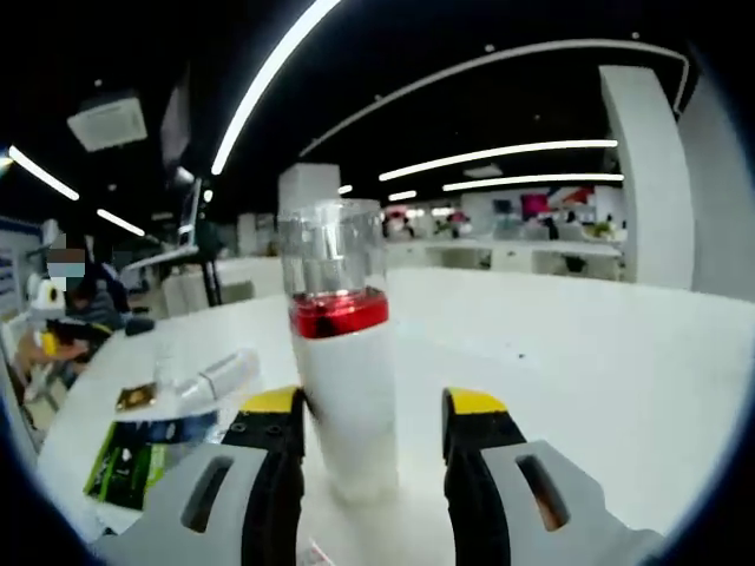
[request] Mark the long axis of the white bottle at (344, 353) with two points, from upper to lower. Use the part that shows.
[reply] (326, 198) and (373, 505)
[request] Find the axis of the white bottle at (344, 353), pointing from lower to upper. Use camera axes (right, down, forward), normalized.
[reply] x=-0.10, y=-0.99, z=-0.14
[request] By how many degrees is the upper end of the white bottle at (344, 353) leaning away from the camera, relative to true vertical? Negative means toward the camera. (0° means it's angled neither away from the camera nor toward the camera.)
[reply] 2
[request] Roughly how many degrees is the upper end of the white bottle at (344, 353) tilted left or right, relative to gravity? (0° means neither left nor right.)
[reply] Left by 1°.
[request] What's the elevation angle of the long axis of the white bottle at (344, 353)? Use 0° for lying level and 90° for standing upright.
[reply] 88°.
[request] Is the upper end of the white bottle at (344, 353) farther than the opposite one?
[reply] No.
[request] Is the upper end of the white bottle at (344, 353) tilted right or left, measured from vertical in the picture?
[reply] Left.
